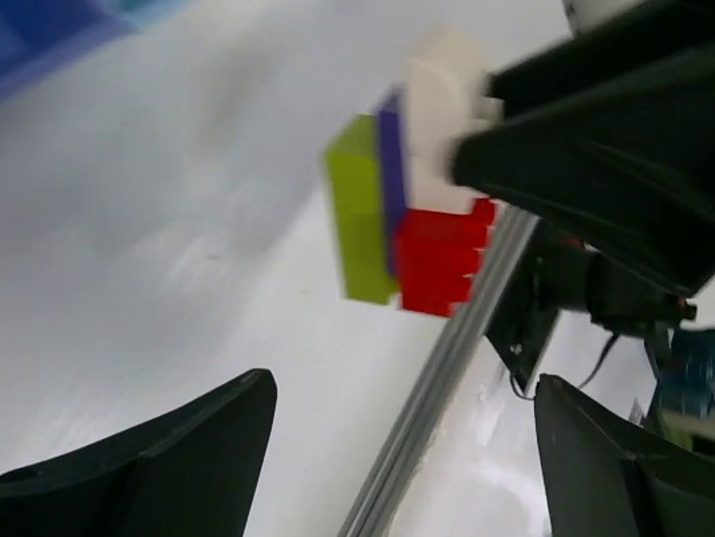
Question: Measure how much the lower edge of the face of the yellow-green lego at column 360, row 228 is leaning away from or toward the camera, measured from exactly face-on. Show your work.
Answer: Normal (right, down, forward): x=-0.39, y=0.60, z=-0.70
Result: away by 36 deg

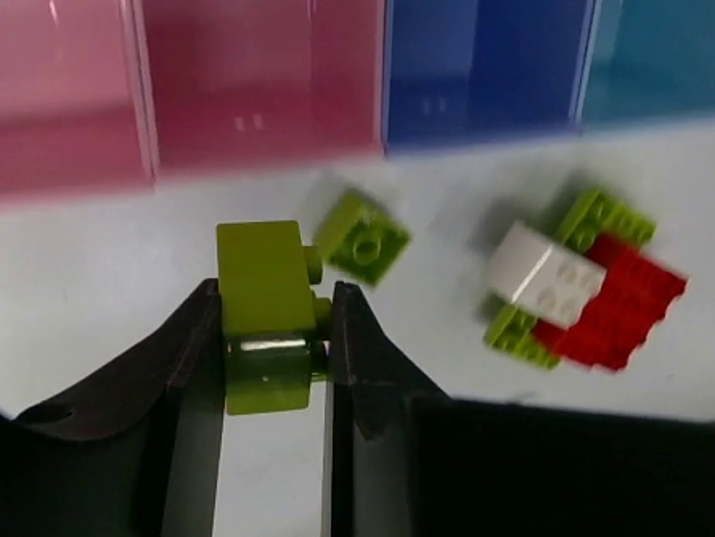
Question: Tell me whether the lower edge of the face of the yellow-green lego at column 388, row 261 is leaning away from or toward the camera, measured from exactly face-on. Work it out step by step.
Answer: Normal (right, down, forward): x=0.29, y=0.46, z=-0.84
Result: away

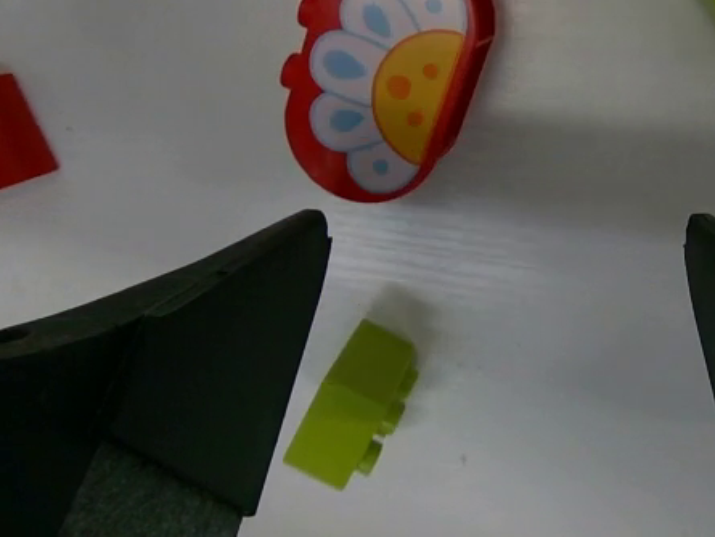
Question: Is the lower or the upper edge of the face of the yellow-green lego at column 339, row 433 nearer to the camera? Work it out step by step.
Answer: Normal (right, down, forward): x=-0.29, y=0.34, z=-0.90
Result: upper

